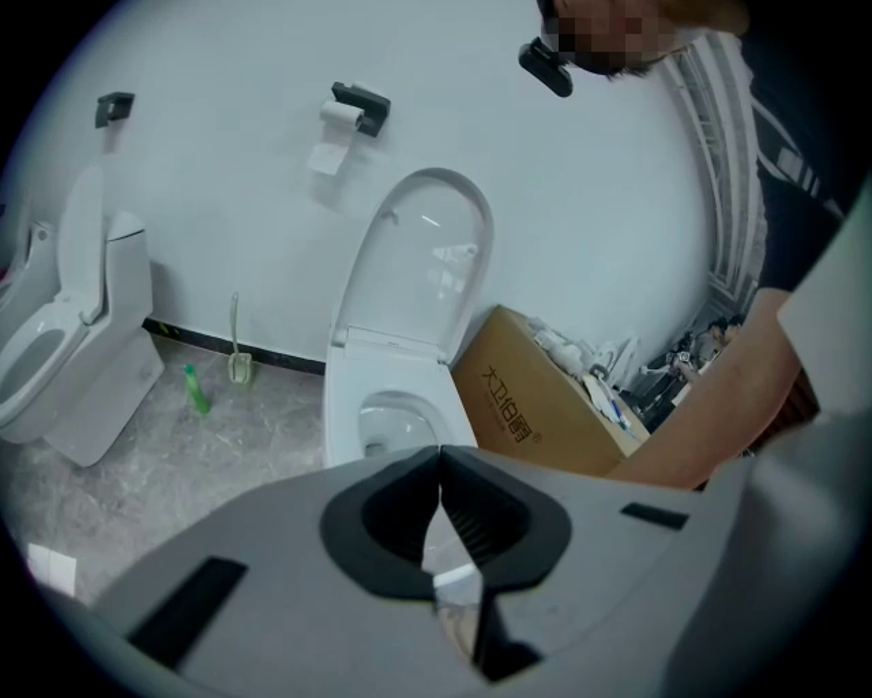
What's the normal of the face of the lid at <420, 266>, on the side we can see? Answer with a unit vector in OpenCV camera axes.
x=0.37, y=0.47, z=-0.80
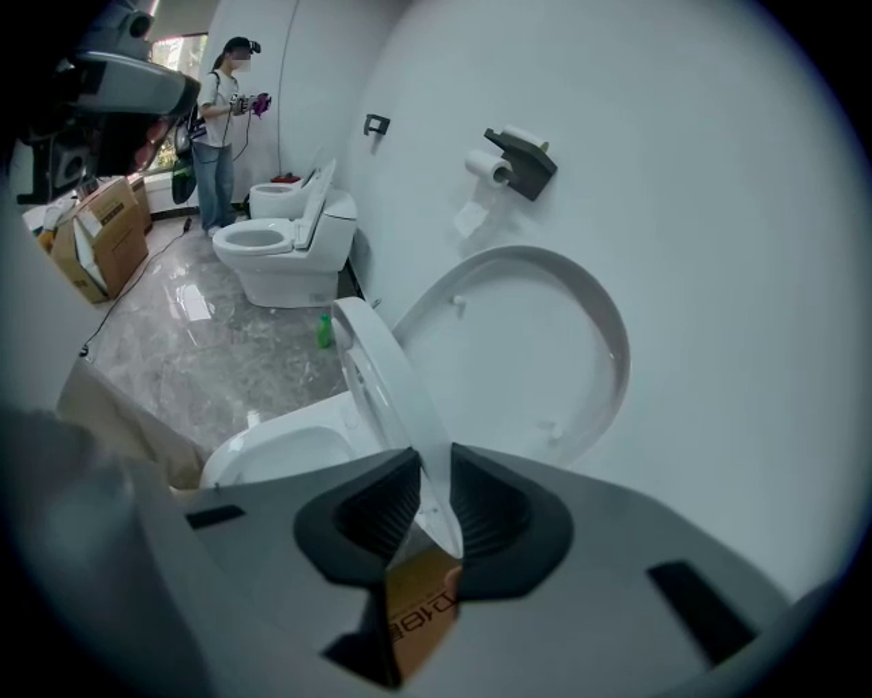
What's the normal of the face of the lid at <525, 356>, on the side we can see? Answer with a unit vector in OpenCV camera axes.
x=-0.66, y=0.10, z=-0.74
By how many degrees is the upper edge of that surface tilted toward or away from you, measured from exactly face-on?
8° toward me
